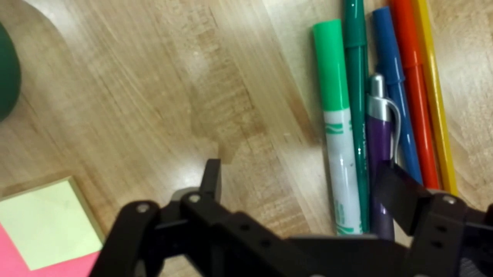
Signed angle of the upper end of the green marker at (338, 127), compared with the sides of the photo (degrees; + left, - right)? 7
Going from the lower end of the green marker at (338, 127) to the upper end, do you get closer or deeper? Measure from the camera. closer
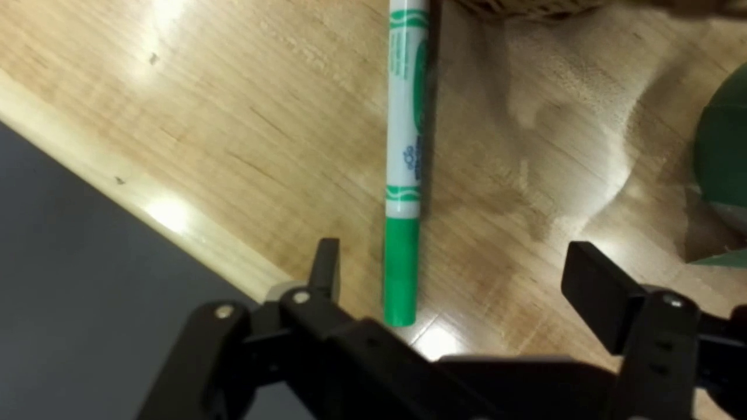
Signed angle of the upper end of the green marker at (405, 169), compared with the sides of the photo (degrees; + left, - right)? -2
